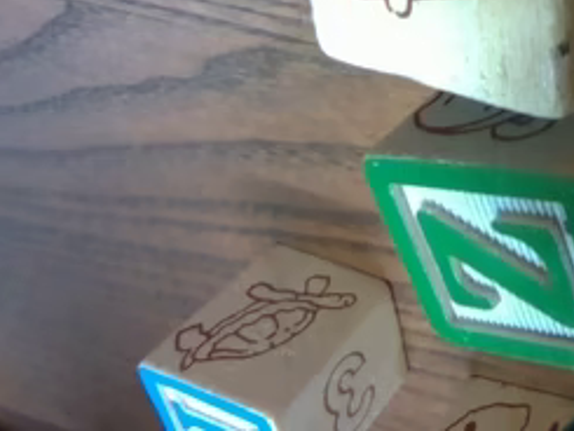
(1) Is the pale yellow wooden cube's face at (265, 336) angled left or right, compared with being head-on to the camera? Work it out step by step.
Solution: Normal (right, down, forward): x=-0.22, y=-0.72, z=-0.66
Result: left
